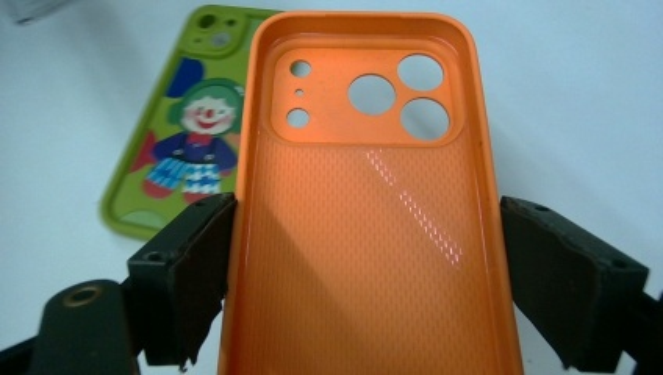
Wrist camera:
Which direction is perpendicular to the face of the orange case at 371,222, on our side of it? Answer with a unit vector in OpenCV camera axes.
x=0.00, y=-0.34, z=-0.94

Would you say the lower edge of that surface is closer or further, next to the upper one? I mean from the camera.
Closer

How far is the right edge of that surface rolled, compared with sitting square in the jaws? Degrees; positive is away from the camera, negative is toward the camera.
0

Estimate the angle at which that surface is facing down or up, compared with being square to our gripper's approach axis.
Up by 38 deg

